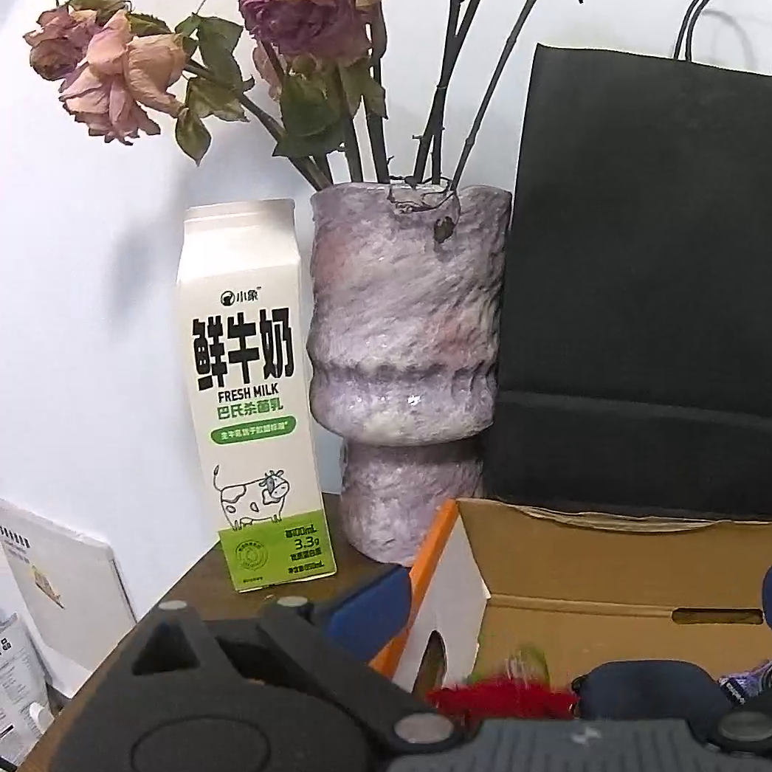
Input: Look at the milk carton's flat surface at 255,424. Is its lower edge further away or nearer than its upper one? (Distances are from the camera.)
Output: Further away.
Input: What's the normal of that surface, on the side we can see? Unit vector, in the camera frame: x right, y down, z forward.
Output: (0.23, 0.25, -0.94)
